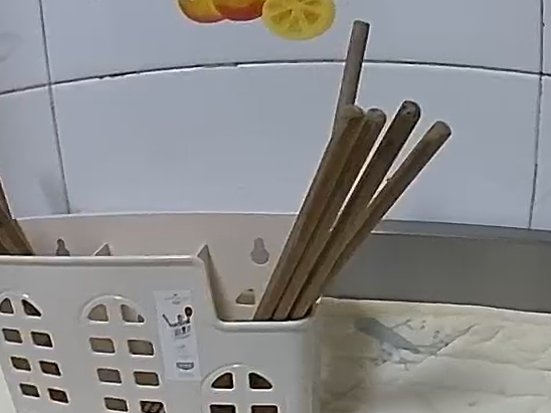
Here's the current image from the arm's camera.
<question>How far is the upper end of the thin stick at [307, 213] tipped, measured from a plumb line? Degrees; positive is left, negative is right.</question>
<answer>-19</answer>
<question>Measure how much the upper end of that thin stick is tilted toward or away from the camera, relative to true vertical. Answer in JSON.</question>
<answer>{"direction": "toward", "degrees": 31}</answer>
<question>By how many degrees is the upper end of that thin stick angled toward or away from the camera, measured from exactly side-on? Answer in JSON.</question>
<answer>{"direction": "toward", "degrees": 47}</answer>
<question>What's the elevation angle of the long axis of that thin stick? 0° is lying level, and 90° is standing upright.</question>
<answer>55°</answer>
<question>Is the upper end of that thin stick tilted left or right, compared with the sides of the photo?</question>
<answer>Right</answer>
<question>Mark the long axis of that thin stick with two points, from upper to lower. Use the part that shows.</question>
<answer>[355, 105] and [259, 321]</answer>
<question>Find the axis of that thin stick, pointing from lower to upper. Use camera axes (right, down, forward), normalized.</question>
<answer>(0.24, -0.65, -0.72)</answer>
